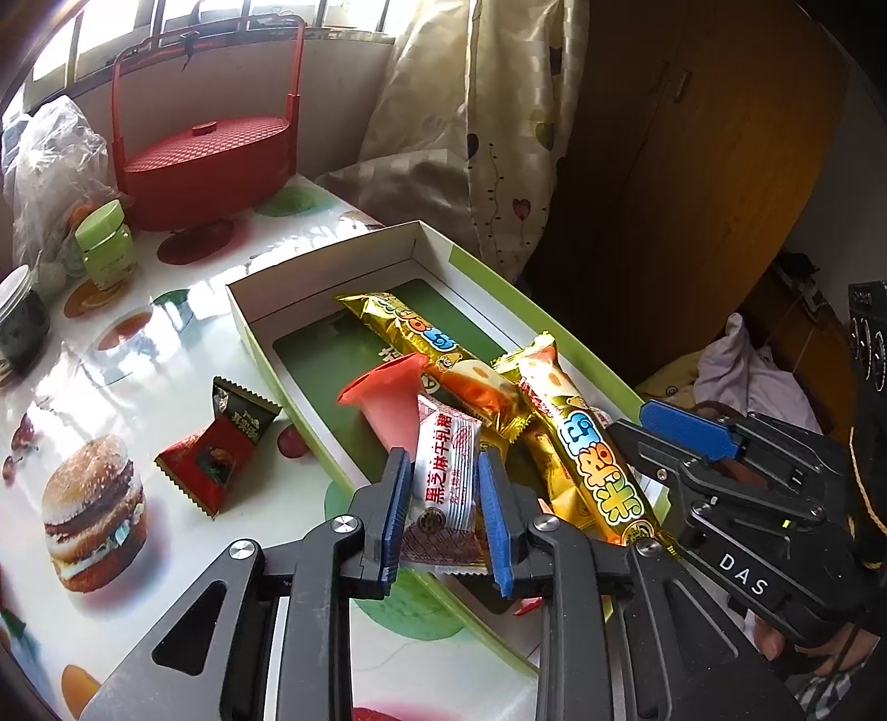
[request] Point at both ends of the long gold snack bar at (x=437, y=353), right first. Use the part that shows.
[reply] (x=527, y=423) and (x=347, y=284)
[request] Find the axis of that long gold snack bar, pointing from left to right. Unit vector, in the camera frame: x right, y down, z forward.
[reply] x=0.73, y=0.56, z=-0.40
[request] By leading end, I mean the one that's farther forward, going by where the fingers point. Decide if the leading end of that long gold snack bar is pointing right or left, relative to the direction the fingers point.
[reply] left
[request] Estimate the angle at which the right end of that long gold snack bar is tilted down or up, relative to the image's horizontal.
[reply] down by 38°
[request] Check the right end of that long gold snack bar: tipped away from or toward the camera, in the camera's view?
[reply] toward
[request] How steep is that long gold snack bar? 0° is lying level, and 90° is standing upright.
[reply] 6°
